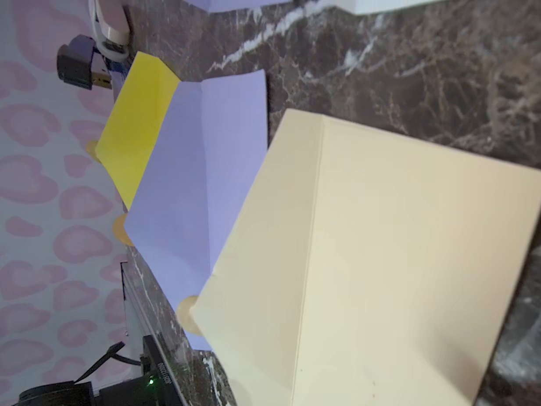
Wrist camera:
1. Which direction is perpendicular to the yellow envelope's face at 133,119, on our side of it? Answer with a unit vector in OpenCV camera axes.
(-0.27, 0.37, -0.89)
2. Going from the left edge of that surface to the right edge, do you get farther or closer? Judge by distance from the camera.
closer
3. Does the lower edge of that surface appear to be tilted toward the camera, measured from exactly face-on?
no
